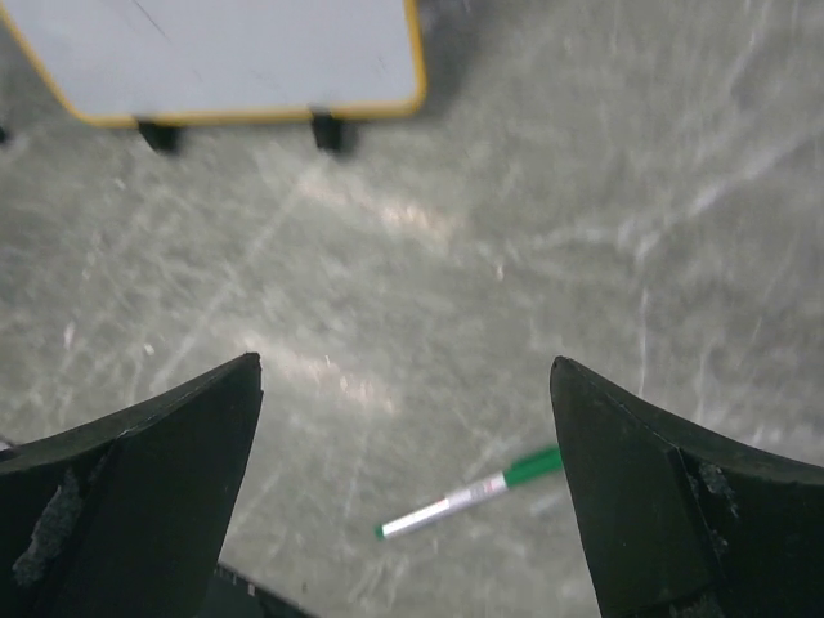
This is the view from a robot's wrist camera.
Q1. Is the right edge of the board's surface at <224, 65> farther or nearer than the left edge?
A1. nearer

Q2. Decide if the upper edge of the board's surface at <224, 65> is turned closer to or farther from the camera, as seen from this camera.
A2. closer

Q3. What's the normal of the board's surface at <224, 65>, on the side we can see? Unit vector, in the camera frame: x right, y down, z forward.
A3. (-0.25, 0.72, -0.64)

